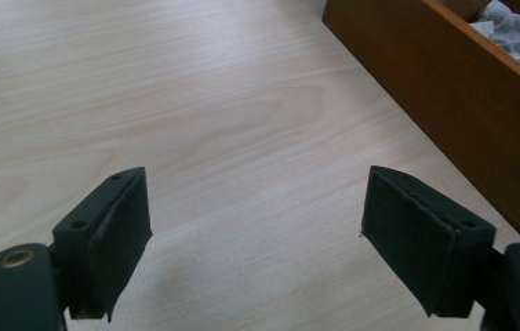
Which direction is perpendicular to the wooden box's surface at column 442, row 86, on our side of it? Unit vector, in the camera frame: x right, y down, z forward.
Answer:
(-0.90, 0.31, -0.30)
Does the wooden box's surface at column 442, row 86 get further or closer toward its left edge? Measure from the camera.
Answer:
Further
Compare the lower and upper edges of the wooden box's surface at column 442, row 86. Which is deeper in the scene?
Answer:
Lower
